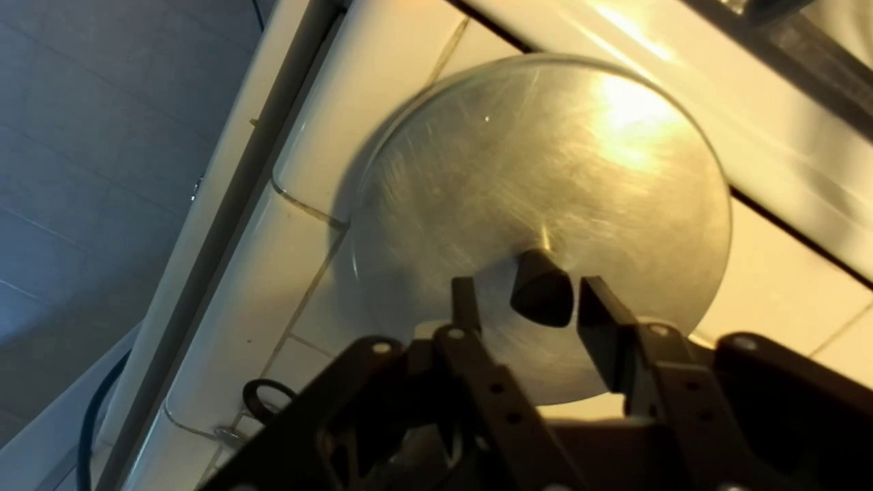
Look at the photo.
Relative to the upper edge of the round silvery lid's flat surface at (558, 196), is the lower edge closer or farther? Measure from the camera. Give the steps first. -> Normal (right, down, forward): (-0.02, 0.38, -0.92)
Result: Farther
